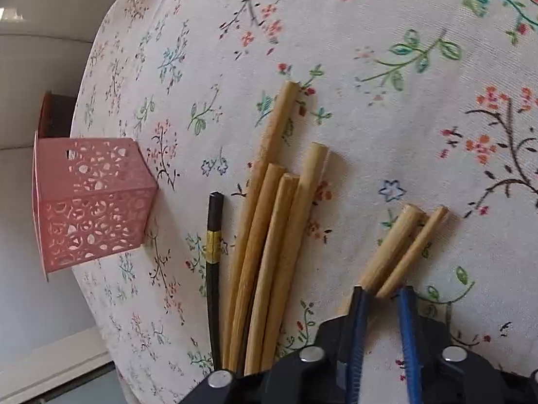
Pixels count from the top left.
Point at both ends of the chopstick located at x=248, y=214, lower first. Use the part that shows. x=224, y=351 and x=291, y=81
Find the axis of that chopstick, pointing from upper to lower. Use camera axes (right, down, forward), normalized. x=-0.26, y=0.91, z=0.31
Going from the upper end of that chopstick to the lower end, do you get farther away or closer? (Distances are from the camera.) Farther away
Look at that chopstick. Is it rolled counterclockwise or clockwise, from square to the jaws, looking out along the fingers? Clockwise
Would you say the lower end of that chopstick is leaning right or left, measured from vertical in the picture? Left
